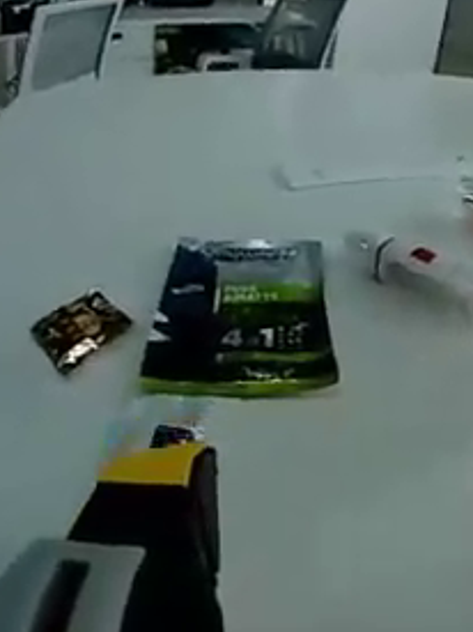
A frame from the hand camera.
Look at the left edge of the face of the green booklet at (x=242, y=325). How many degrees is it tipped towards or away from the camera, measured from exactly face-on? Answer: away from the camera by 8°
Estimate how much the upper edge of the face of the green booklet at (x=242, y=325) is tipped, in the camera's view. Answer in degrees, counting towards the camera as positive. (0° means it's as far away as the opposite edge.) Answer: -50
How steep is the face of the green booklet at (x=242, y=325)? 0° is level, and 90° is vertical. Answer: 0°
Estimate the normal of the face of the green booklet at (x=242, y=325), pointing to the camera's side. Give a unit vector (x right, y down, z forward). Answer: [-0.09, -0.77, -0.63]
